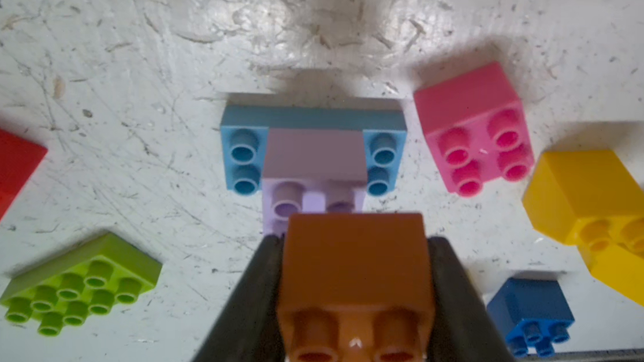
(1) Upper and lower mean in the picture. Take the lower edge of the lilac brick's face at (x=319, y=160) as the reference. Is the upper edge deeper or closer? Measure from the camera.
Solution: deeper
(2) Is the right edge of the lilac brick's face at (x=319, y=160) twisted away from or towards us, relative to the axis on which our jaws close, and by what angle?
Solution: away by 6°
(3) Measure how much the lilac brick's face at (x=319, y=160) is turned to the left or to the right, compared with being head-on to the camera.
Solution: right by 2°
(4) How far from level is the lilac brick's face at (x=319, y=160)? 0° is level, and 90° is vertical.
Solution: 86°
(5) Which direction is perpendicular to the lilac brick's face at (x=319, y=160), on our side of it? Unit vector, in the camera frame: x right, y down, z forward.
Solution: [0.03, -0.55, -0.83]
